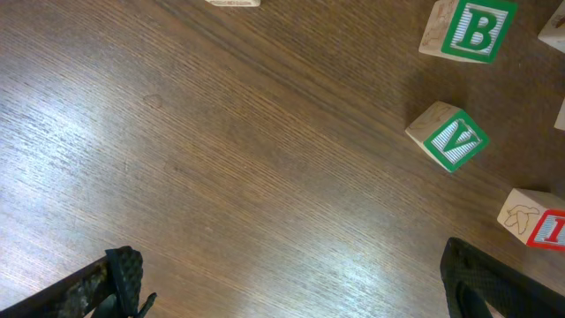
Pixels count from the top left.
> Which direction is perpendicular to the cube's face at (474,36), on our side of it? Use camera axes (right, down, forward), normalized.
(-0.05, 0.35, -0.94)
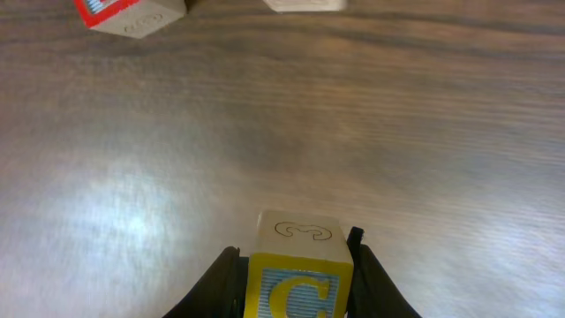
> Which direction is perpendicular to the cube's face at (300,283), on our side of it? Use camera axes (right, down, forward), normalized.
(-0.04, 0.19, -0.98)
